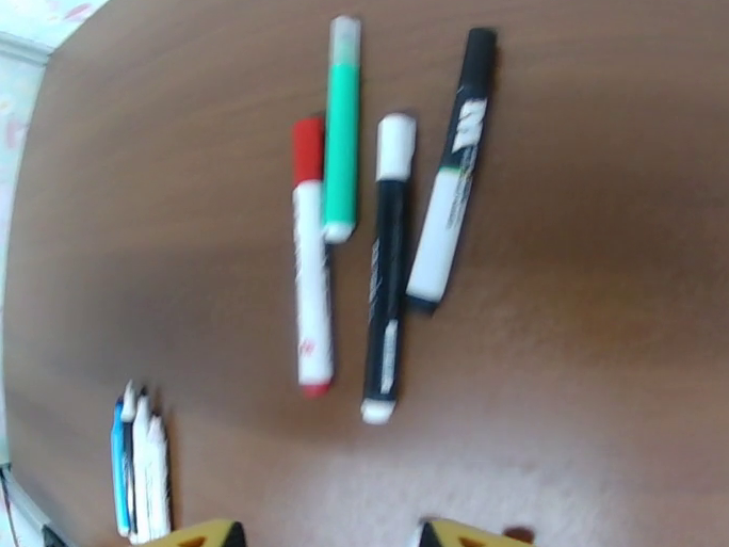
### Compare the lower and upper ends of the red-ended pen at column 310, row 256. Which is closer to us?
The lower end

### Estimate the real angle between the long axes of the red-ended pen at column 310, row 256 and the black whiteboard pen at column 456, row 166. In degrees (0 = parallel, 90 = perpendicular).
21°

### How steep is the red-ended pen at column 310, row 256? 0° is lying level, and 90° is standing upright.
0°

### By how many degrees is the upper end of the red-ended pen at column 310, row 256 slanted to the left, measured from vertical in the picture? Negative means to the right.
3

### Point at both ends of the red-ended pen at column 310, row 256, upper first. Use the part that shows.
column 304, row 118 and column 319, row 396

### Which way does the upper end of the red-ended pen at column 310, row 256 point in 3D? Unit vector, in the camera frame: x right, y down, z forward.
(-0.07, -0.99, 0.13)

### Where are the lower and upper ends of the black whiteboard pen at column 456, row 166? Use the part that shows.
column 418, row 309 and column 487, row 28

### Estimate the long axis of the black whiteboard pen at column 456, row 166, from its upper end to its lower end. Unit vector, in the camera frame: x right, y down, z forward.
(-0.27, 0.96, 0.03)

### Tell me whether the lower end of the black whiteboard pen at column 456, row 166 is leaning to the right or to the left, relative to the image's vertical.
To the left

